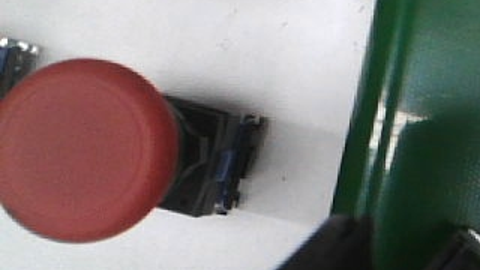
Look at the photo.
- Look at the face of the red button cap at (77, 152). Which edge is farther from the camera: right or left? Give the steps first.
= Normal (right, down, forward): (-0.28, 0.02, -0.96)
Result: Left.
